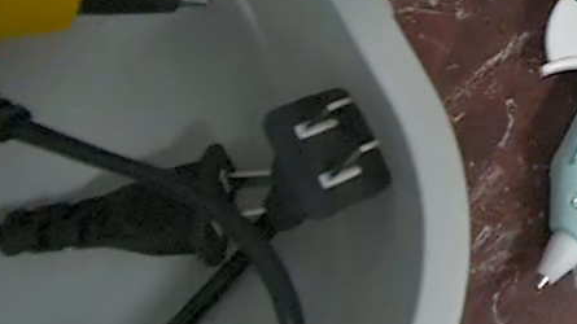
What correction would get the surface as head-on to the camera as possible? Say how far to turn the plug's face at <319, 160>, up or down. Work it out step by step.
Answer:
Normal (right, down, forward): [-0.13, -0.12, -0.99]
Result: turn it down by 7°
